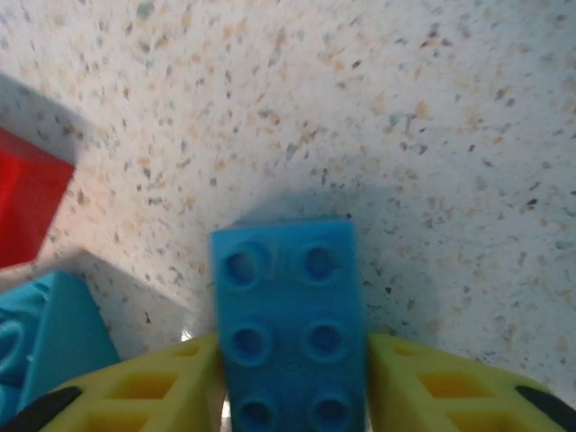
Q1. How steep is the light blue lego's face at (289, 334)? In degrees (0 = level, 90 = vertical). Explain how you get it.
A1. Normal (right, down, forward): (-0.09, 0.09, -0.99)
Up: (-0.09, 0.07, -0.99)
Result: 1°.

